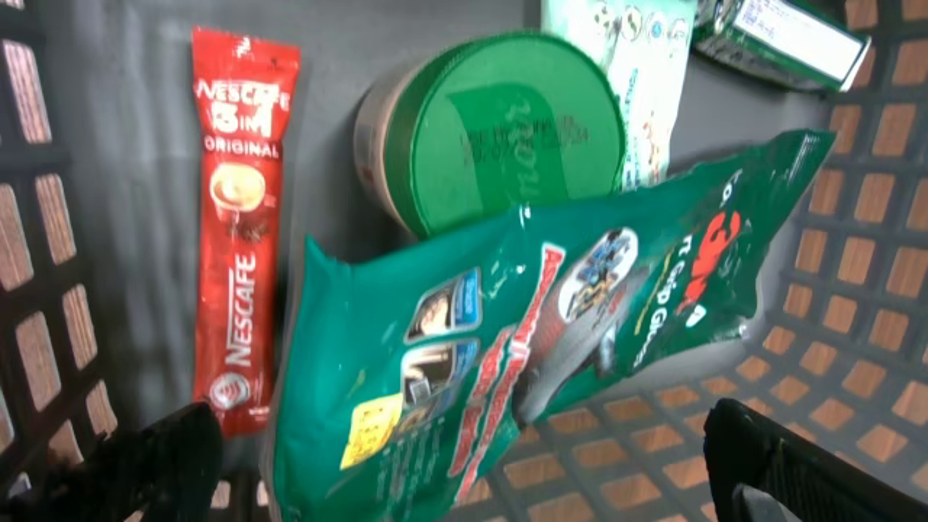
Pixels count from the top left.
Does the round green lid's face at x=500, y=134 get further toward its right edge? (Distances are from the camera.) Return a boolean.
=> True
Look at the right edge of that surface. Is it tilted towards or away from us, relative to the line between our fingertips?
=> Away.
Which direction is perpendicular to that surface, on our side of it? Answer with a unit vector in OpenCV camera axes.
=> x=0.33, y=0.26, z=-0.91
